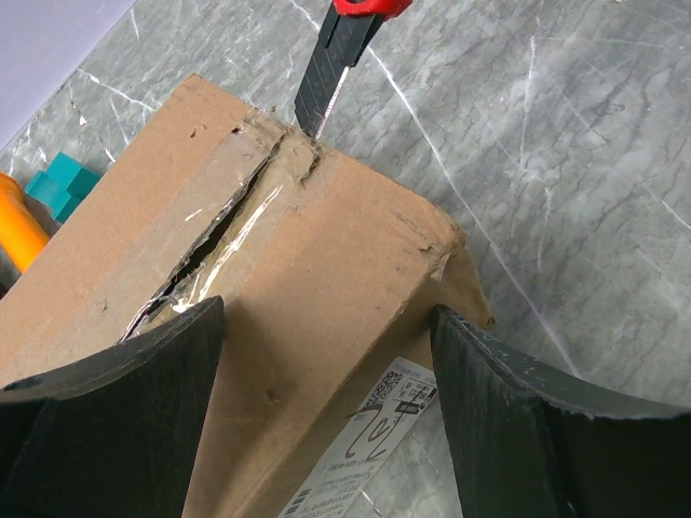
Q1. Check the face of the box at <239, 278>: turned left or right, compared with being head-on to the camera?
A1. left

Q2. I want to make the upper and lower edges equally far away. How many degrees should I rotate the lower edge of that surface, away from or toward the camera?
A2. turn it 20° away from the camera

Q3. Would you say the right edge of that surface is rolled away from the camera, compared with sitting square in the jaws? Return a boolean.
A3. false

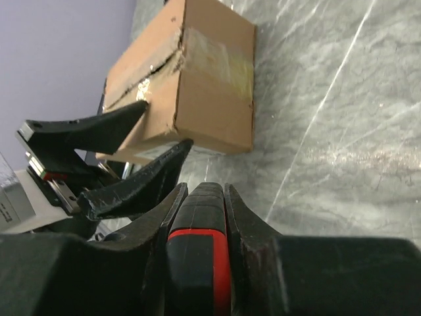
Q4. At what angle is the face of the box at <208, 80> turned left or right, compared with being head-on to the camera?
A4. 39° right

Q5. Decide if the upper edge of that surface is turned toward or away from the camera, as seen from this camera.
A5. away

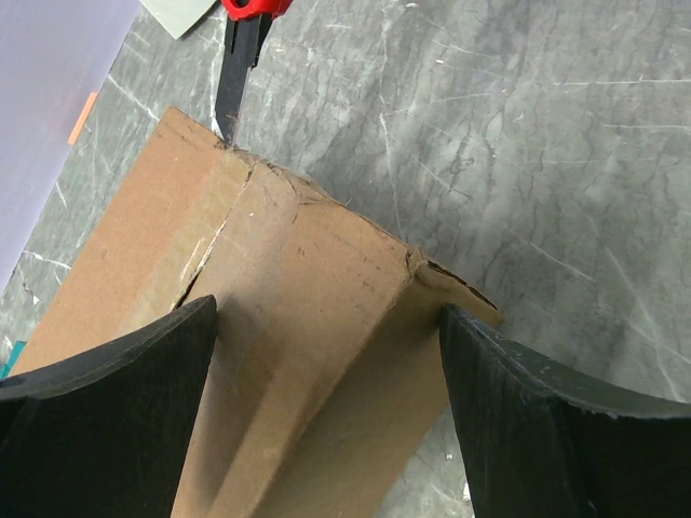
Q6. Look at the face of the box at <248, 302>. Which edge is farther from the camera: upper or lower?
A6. upper

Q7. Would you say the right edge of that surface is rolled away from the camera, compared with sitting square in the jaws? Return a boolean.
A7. false

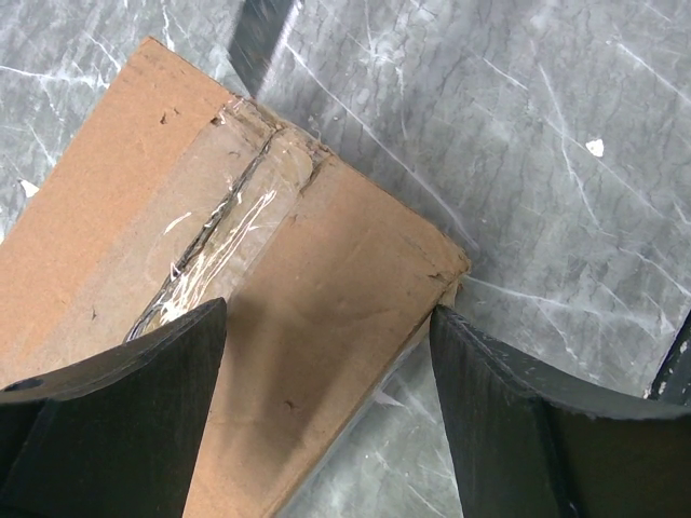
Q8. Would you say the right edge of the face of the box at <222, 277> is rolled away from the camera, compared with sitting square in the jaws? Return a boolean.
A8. false

